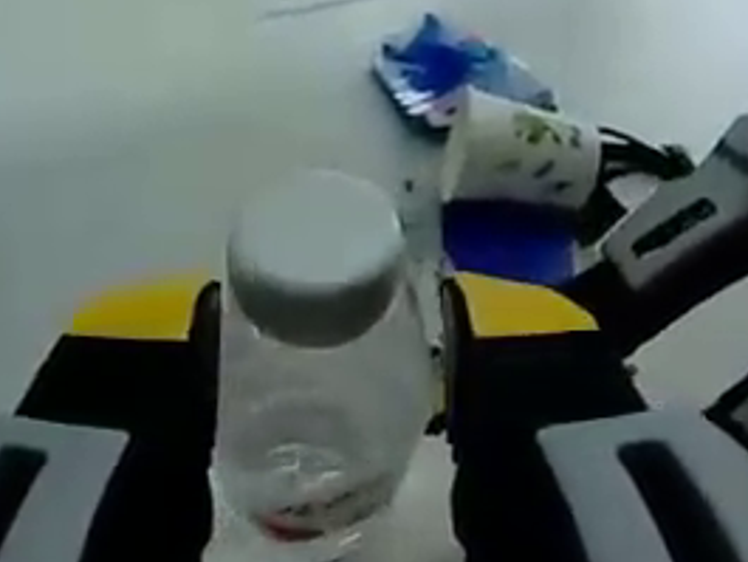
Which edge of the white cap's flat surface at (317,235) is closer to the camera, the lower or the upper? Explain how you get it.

Normal (right, down, forward): x=0.09, y=-0.57, z=-0.82
Result: The lower edge

